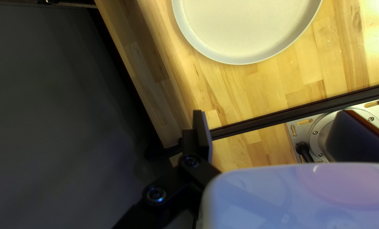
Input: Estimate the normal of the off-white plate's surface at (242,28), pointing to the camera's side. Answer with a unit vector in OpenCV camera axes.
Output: (-0.14, 0.39, -0.91)
